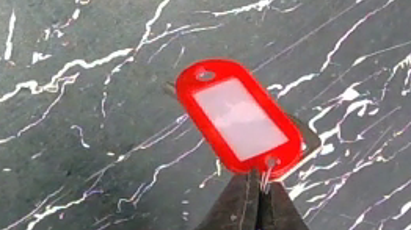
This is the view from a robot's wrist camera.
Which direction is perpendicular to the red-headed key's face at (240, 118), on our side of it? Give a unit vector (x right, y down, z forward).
(-0.13, -0.54, -0.83)

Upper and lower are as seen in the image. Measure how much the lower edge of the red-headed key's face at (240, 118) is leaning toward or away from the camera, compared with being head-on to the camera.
33 degrees toward

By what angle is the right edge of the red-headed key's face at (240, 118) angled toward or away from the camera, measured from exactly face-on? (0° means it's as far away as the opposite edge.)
6 degrees toward

